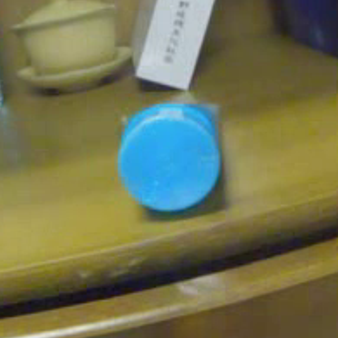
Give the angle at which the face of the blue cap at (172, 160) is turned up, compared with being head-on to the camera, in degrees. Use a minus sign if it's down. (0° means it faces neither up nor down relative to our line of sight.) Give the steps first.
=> Normal (right, down, forward): [0.01, 0.29, -0.96]
Result: -16
